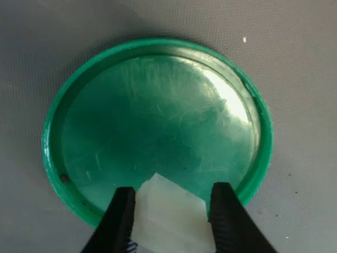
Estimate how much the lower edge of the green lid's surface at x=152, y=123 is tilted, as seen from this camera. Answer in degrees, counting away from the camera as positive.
24
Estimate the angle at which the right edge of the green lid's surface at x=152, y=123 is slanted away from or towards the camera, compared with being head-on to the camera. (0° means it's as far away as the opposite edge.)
3 deg away from the camera
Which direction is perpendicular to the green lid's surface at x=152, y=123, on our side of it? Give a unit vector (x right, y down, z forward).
(0.09, 0.41, -0.91)
